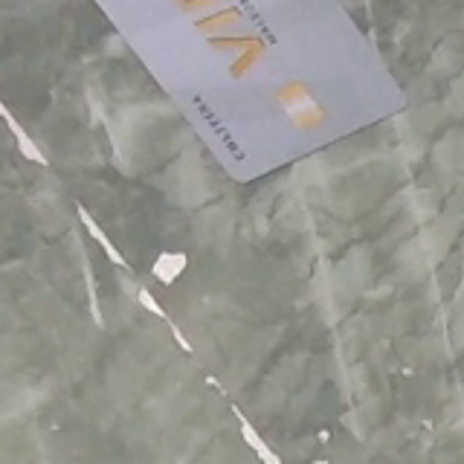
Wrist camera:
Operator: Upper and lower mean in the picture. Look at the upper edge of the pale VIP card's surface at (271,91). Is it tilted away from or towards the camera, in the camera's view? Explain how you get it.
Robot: Normal (right, down, forward): x=0.00, y=-0.41, z=-0.91
Result: Away.
